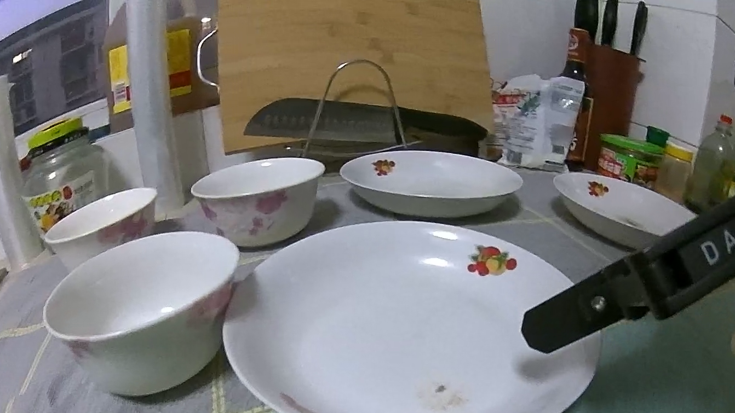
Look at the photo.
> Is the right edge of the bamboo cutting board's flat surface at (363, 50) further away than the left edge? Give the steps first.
Normal (right, down, forward): x=0.31, y=-0.02, z=-0.95
Result: Yes.
